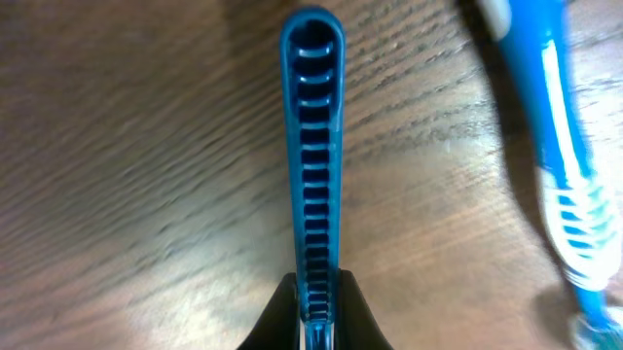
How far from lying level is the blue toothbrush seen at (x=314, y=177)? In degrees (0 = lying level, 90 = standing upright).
7 deg
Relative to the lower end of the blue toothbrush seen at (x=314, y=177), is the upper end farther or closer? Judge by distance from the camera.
Closer
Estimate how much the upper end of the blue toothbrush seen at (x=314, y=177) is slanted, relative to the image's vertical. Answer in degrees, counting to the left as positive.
2
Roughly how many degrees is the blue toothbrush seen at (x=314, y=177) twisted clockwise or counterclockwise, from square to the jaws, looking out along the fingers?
3 deg CCW
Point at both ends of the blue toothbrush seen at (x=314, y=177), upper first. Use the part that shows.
(x=307, y=8) and (x=320, y=349)
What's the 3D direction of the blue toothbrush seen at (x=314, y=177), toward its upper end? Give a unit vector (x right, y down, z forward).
[-0.04, -0.90, -0.43]
